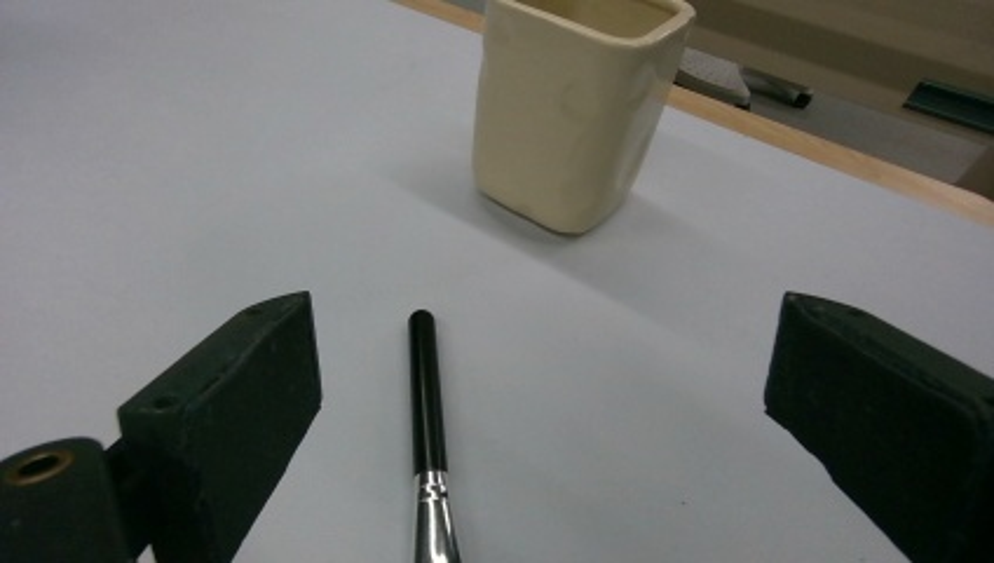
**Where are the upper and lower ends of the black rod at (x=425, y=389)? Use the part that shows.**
(x=421, y=310) and (x=430, y=472)

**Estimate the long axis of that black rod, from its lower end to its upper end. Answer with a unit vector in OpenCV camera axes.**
(-0.14, -0.71, 0.69)

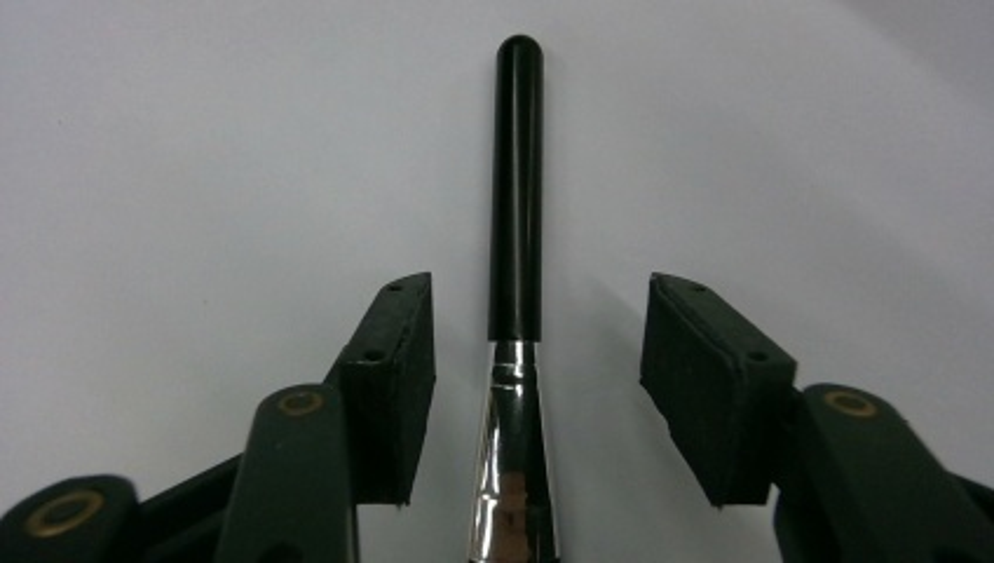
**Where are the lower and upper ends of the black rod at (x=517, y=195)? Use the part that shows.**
(x=513, y=340) and (x=521, y=36)

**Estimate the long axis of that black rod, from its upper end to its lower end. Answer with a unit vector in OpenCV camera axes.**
(-0.03, 0.98, -0.19)

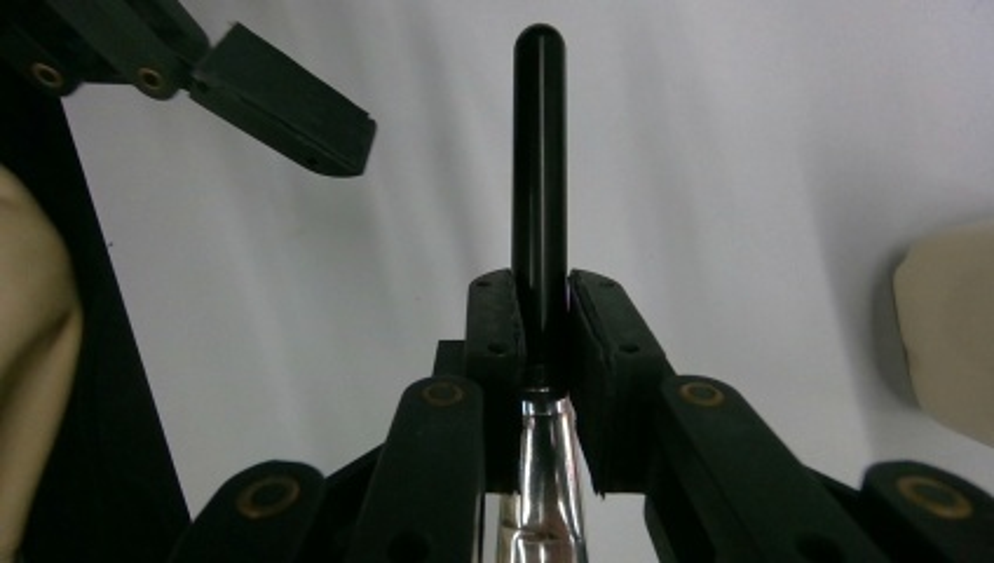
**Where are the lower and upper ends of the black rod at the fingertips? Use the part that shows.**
(x=542, y=392) and (x=537, y=24)

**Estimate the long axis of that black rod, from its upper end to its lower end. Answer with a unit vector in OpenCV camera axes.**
(0.01, 1.00, -0.01)

